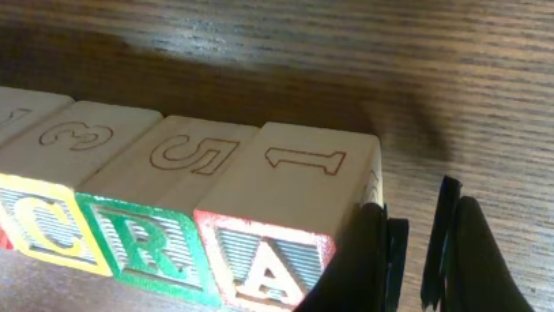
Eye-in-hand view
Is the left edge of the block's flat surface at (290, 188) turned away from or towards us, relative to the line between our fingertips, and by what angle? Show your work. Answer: Normal (right, down, forward): x=-0.16, y=-0.75, z=-0.65
Line between the fingertips: x=0.97, y=0.03, z=-0.25
Result: Away by 1°.
